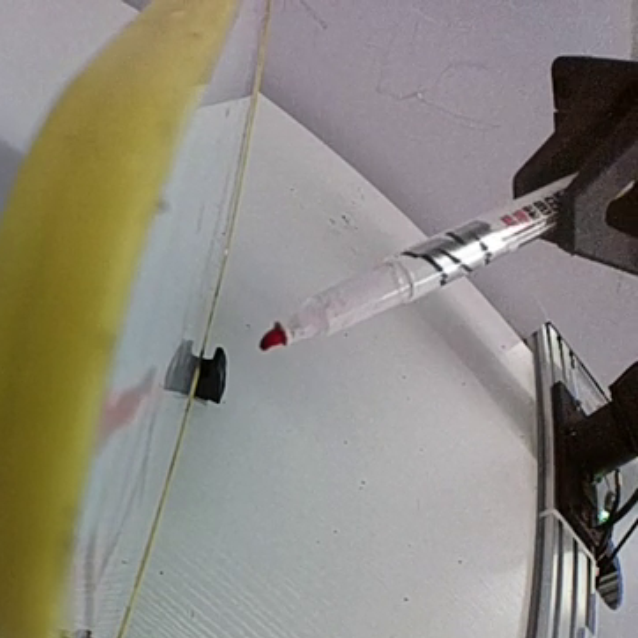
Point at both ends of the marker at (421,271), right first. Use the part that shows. (581,192) and (261,348)
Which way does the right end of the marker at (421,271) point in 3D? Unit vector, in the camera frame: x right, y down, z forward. x=0.83, y=-0.40, z=0.39
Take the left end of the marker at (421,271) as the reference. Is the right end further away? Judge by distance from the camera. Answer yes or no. Yes
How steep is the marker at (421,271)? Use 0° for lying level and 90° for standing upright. 34°
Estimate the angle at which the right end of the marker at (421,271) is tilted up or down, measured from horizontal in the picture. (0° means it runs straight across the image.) Up by 26°
